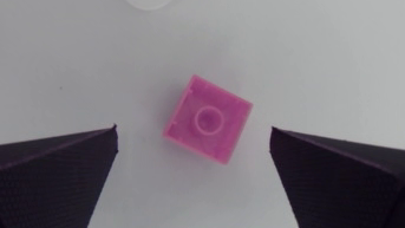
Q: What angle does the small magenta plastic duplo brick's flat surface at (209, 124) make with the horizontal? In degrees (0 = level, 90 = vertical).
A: 7 degrees
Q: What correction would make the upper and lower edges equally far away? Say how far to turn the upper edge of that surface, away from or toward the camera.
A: Turn it toward the camera by 8 degrees
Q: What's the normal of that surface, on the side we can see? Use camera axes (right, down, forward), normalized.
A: x=0.06, y=-0.18, z=-0.98
